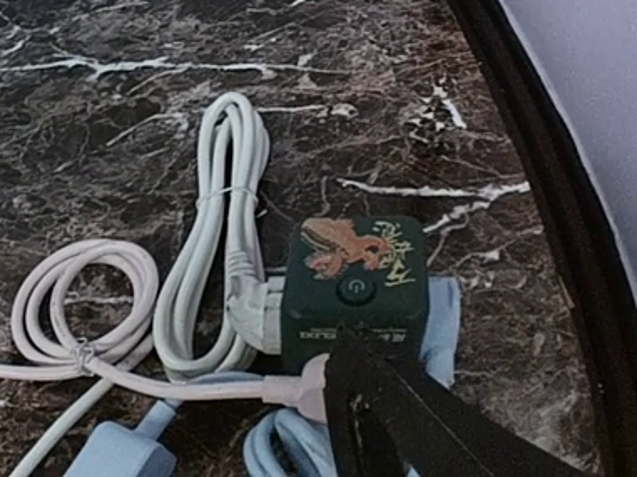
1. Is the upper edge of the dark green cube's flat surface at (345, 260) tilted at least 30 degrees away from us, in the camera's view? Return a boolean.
true
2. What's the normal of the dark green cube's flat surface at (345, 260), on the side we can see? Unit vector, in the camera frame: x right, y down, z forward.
x=-0.02, y=-0.69, z=-0.72
